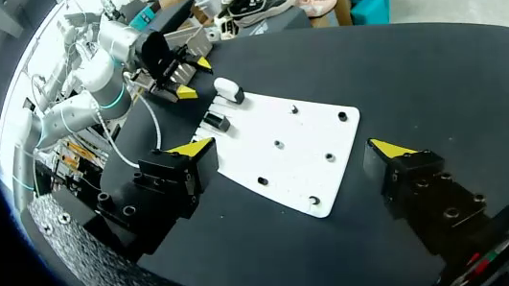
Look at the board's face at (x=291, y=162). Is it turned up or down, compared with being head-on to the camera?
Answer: up
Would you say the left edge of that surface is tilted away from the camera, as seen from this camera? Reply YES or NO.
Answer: YES
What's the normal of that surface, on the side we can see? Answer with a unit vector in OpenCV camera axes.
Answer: [-0.53, -0.36, -0.77]
